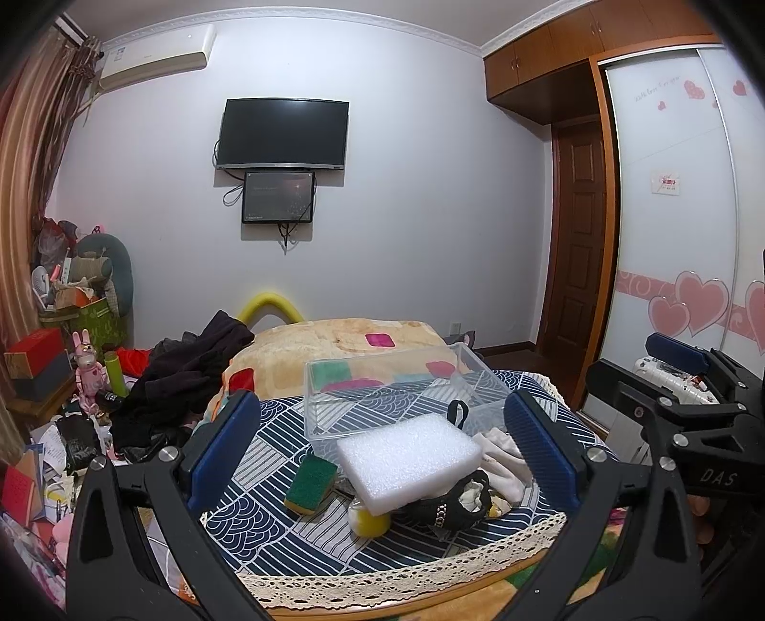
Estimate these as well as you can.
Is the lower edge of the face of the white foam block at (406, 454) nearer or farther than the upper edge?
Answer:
nearer
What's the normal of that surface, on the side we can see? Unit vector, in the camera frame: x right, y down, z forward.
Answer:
[0.04, -0.95, -0.32]
